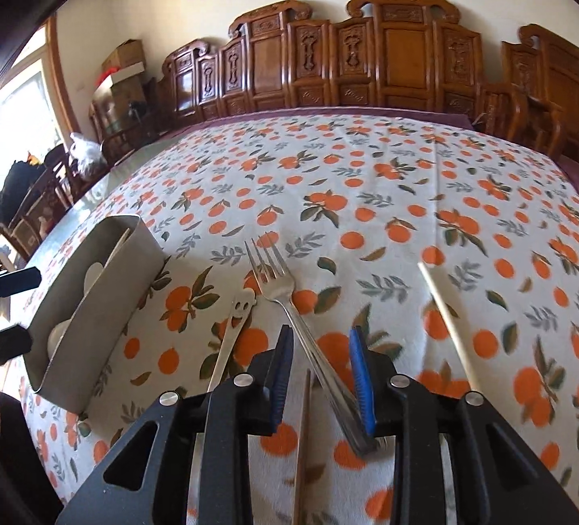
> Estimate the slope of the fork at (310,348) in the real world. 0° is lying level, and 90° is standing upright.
0 degrees.
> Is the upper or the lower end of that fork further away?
Upper.
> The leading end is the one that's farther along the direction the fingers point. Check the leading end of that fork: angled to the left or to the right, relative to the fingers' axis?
Left.
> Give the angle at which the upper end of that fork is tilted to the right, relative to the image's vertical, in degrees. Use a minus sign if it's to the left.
-29
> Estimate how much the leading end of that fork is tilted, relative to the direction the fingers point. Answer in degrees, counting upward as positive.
31
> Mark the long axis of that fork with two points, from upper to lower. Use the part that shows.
(254,236) and (373,454)
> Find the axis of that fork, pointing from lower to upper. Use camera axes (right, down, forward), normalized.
(-0.37, -0.62, 0.70)
